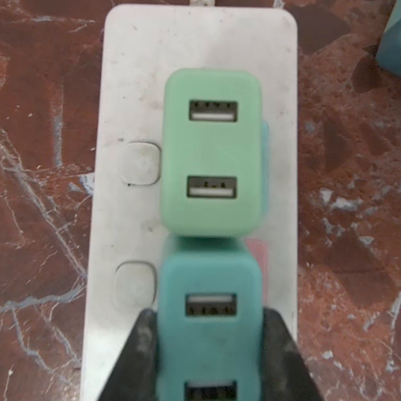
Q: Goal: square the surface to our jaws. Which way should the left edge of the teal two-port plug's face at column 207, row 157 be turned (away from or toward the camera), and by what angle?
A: turn it 2 deg away from the camera
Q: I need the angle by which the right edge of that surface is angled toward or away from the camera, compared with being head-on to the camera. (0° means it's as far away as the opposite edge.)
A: 3 deg away
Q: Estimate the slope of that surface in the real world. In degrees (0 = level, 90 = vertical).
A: 3 deg
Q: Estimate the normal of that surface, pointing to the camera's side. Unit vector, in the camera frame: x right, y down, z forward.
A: (0.03, 0.05, -1.00)
